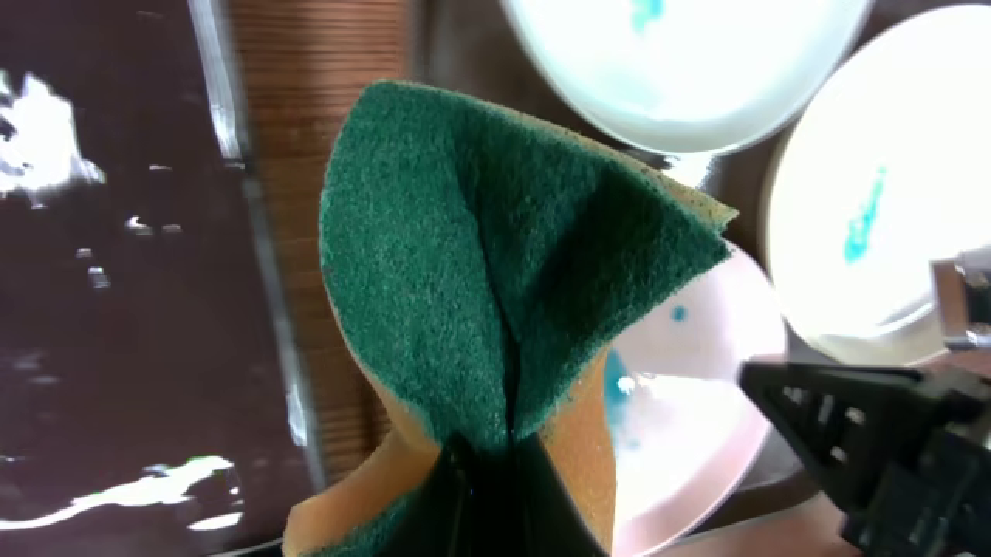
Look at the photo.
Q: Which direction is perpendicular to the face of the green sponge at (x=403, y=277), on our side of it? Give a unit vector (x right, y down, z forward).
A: (-0.09, 0.09, -0.99)
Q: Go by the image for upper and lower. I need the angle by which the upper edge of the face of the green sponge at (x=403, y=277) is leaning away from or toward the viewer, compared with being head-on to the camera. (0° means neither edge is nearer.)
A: 5 degrees toward
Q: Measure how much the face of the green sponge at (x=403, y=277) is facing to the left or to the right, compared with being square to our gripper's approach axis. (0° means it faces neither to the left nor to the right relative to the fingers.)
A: 5 degrees left
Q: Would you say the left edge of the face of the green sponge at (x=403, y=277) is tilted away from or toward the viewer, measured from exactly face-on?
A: Away
